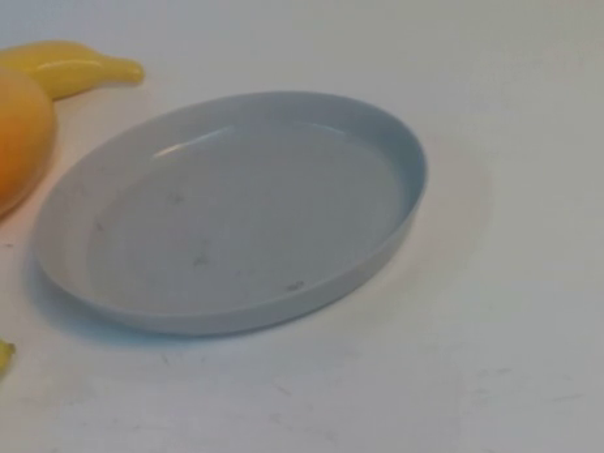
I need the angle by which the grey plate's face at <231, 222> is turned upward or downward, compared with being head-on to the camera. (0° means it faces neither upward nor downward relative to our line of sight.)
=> 55 deg upward
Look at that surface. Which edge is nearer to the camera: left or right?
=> the right edge
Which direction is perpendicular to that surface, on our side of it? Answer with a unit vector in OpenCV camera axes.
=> (-0.18, -0.79, -0.58)
